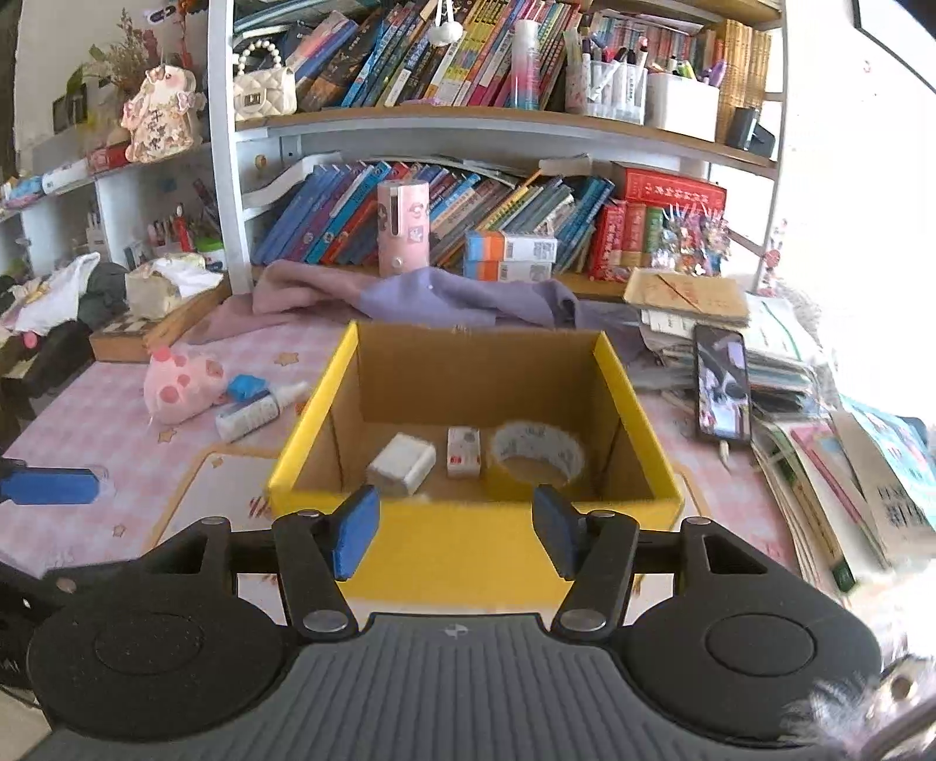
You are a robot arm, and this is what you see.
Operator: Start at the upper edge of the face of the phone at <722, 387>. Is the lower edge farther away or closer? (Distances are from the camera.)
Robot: closer
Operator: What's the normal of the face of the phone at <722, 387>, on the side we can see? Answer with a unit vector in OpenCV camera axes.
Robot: (-0.16, -0.50, -0.85)
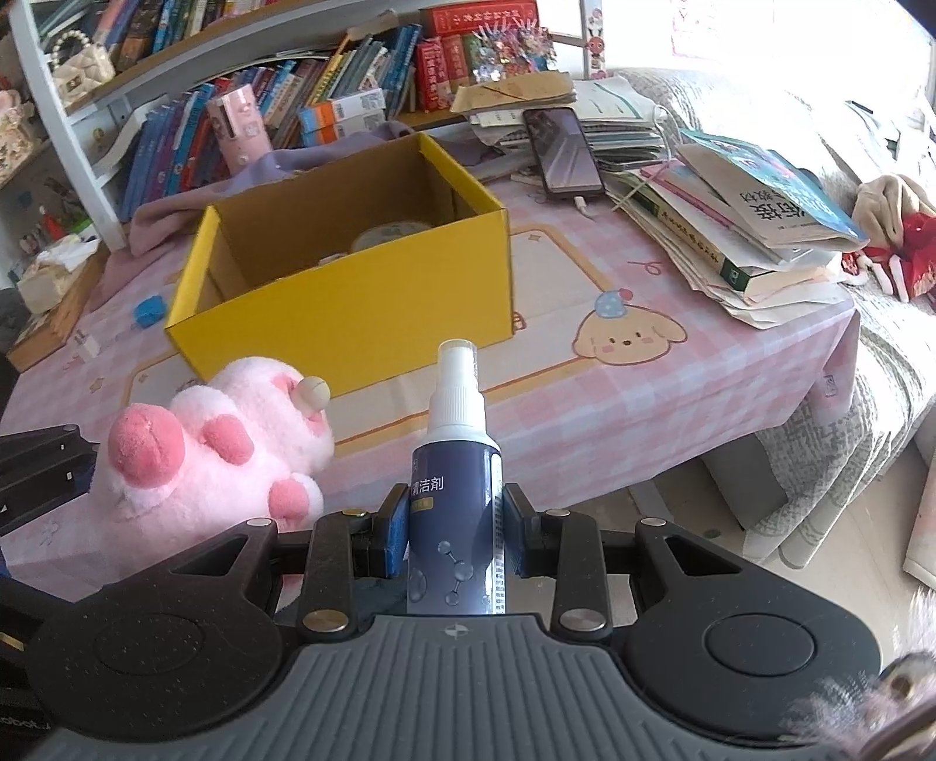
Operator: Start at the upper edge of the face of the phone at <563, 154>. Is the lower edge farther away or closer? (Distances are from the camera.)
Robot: closer
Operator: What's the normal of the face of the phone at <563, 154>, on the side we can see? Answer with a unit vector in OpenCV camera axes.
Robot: (-0.11, -0.20, -0.97)
